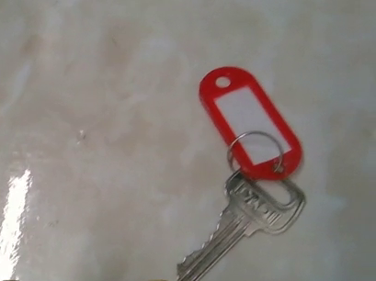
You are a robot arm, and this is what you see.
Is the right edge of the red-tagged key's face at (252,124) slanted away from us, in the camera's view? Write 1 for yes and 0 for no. 1
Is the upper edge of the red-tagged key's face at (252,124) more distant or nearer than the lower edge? More distant.
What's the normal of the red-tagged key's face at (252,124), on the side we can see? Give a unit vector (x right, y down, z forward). [0.09, -0.38, -0.92]
